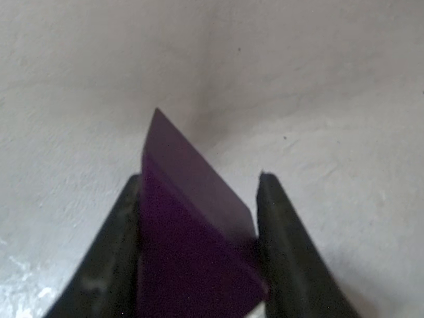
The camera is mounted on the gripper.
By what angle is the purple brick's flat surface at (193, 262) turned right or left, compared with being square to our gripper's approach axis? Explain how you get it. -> Normal (right, down, forward): [0.00, 0.43, -0.90]
Fingers: [-0.01, -0.76, 0.66]
Result: 1 degree left
